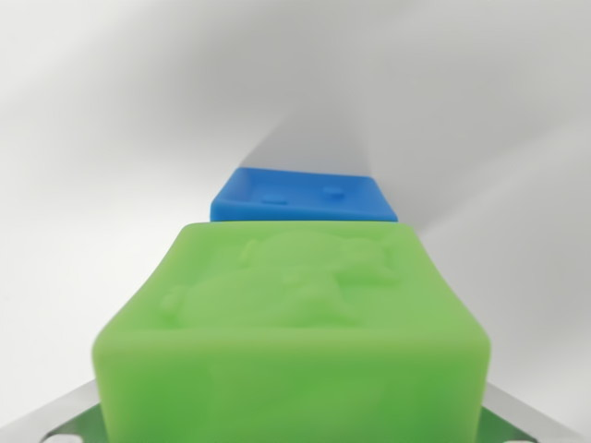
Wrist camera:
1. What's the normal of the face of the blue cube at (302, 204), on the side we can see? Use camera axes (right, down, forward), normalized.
x=0.06, y=-0.96, z=-0.28
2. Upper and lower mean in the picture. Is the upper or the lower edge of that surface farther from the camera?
Upper.
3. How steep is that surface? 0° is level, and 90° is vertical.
89 degrees.
